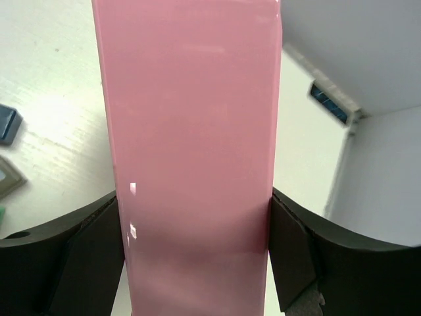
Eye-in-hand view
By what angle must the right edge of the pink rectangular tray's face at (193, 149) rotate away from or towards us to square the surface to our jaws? turn it 6° towards us
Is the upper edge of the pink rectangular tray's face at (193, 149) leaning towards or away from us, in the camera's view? towards us
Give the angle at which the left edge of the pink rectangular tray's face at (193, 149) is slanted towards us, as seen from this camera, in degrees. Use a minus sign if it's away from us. 2
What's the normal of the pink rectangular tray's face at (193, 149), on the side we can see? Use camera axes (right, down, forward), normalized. (0.09, 0.24, -0.97)
